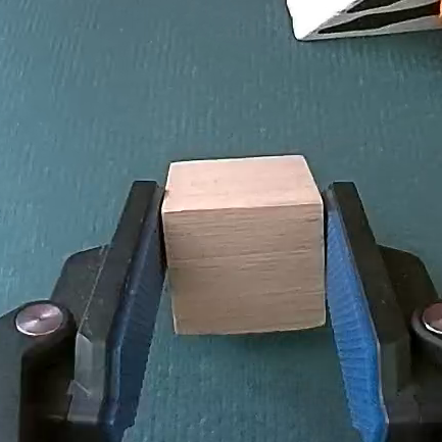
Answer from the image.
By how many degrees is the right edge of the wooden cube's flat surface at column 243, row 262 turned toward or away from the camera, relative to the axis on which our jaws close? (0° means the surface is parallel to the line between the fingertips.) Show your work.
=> Normal (right, down, forward): [0.01, 0.42, -0.91]
Line between the fingertips: [1.00, 0.01, -0.03]
Result: 2 degrees away
